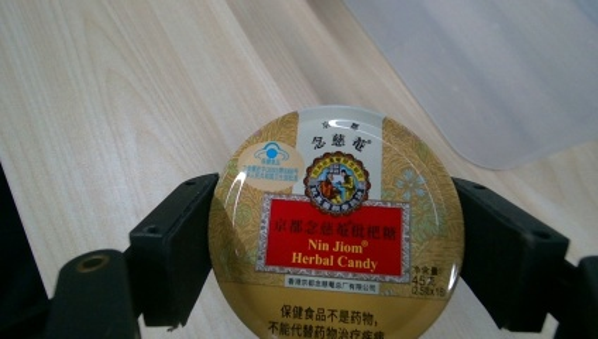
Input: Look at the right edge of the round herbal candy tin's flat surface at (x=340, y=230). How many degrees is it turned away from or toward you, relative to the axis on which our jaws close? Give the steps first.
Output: Normal (right, down, forward): (-0.06, -0.18, -0.98)
Line between the fingertips: (1.00, 0.01, 0.01)
Result: 4° toward me
